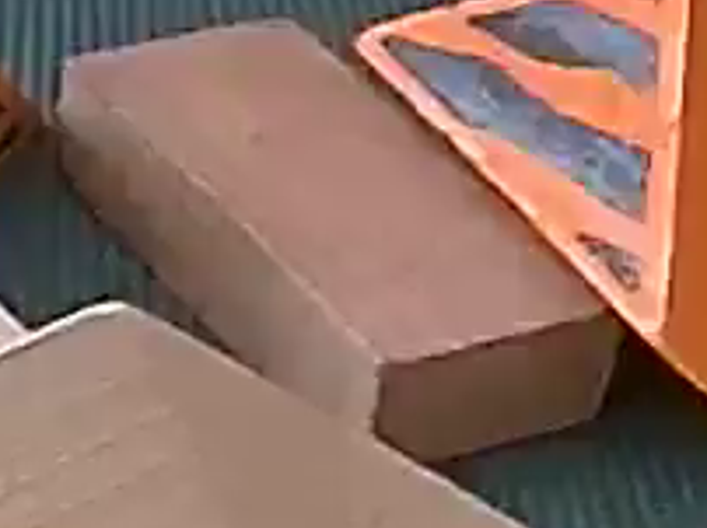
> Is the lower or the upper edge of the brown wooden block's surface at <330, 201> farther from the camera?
upper
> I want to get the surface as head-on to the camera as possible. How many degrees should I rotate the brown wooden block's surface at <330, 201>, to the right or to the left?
turn it 8 deg left
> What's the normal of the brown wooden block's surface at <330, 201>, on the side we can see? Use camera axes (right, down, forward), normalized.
x=0.08, y=-0.83, z=-0.56
